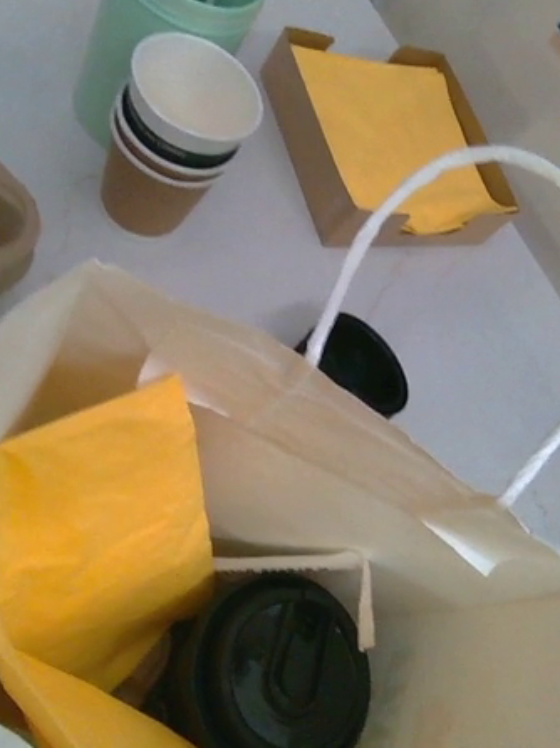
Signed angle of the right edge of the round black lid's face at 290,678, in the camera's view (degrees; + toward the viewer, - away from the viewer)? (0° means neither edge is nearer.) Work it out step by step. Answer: Normal (right, down, forward): x=0.44, y=-0.32, z=-0.84
Result: -27
